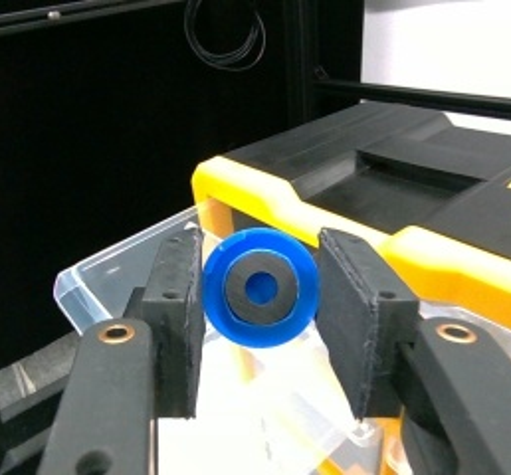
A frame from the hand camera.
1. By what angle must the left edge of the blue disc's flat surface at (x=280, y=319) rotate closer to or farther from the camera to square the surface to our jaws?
Turn it 5 degrees closer to the camera.
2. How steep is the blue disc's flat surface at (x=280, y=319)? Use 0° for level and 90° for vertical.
57 degrees.
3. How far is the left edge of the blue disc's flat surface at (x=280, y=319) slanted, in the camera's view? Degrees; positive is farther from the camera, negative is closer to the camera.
-3
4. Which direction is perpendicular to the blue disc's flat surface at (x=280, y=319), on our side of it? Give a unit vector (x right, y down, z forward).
(-0.01, -0.07, -1.00)
